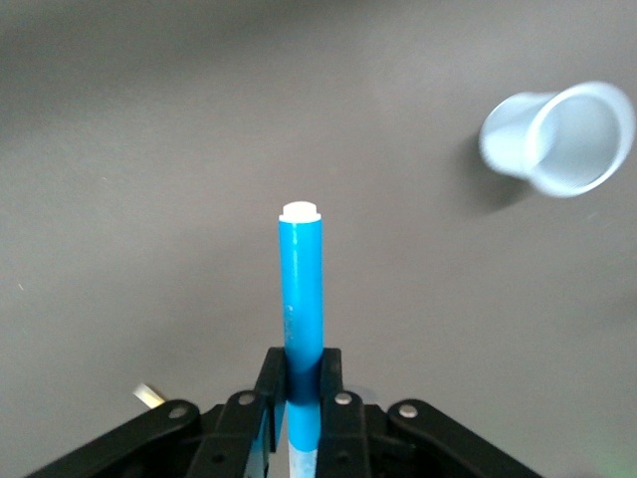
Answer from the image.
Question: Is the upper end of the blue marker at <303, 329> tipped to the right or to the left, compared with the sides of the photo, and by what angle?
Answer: 1° left

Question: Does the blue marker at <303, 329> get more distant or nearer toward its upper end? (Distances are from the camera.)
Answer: nearer

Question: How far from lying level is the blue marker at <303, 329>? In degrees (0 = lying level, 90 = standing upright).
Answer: 4°

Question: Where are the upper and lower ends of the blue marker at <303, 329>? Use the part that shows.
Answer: <301, 201> and <306, 477>

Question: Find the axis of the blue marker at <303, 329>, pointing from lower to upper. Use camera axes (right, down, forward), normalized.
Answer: x=-0.01, y=-0.97, z=-0.24

